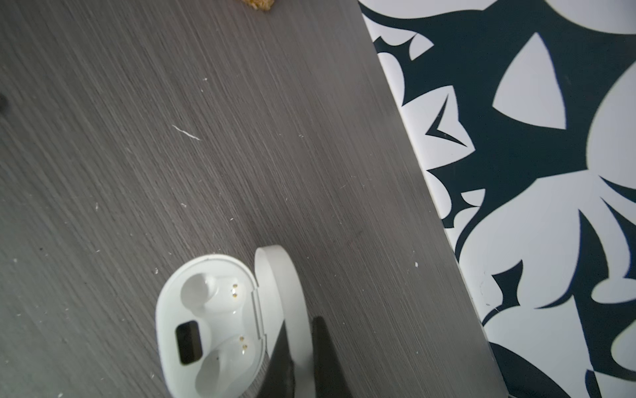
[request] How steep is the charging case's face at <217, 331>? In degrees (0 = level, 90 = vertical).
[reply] 11°
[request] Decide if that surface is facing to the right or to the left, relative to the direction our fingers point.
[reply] Right
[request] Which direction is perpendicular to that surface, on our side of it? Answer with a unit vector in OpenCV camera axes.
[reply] [0.43, -0.06, -0.90]
